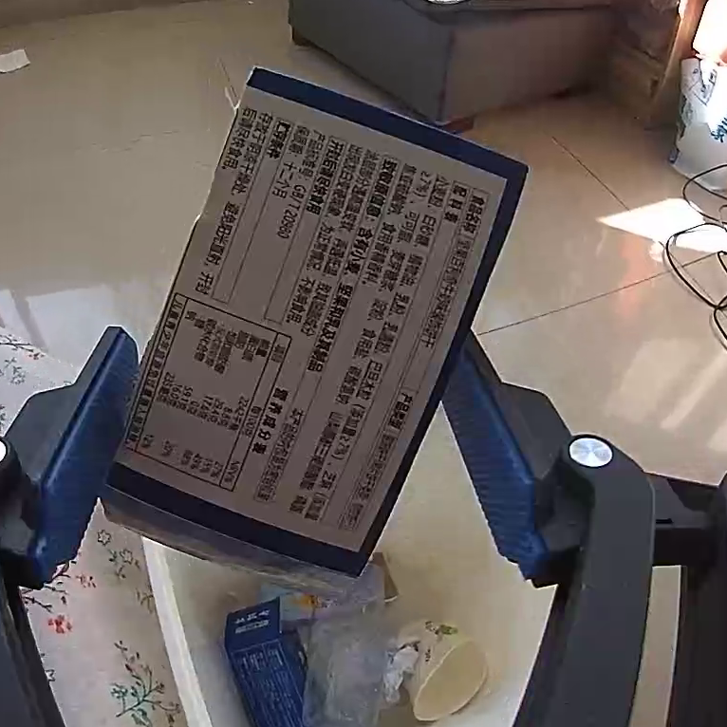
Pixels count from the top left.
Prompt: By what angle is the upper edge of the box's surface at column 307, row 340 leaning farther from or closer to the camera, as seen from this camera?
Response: closer by 7 degrees

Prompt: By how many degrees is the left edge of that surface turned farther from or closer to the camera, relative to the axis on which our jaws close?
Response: farther by 3 degrees

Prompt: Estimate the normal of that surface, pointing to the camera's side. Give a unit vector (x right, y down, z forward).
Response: (0.07, 0.17, -0.98)

